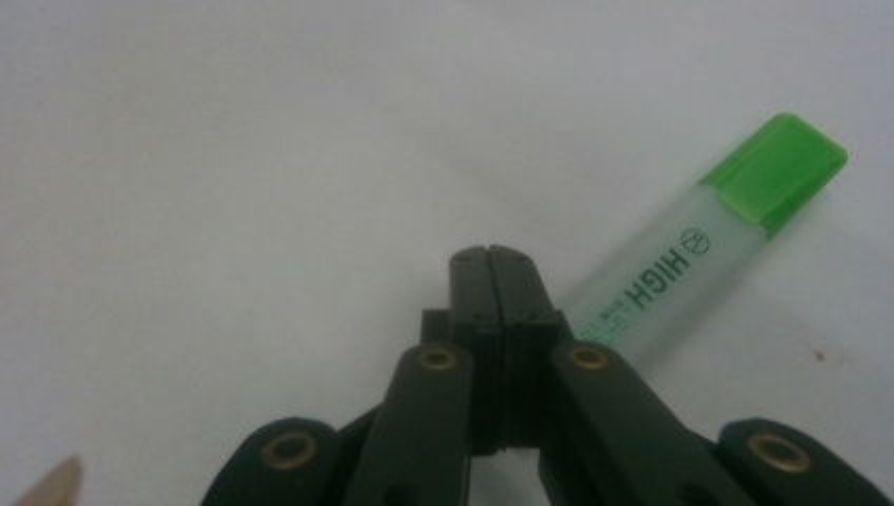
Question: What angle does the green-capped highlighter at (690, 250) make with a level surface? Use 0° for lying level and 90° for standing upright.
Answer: 4 degrees

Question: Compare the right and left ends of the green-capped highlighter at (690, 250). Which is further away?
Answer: the right end

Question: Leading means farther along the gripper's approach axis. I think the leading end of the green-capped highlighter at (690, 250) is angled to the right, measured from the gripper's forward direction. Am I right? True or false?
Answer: true

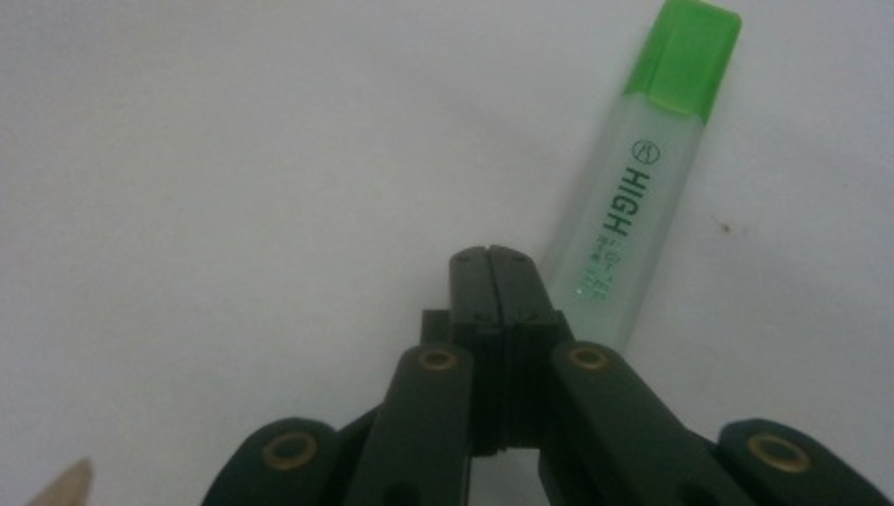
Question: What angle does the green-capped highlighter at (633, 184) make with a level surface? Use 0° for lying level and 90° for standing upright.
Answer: 8 degrees

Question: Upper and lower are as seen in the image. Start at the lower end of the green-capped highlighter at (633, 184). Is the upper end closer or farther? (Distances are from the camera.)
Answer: farther

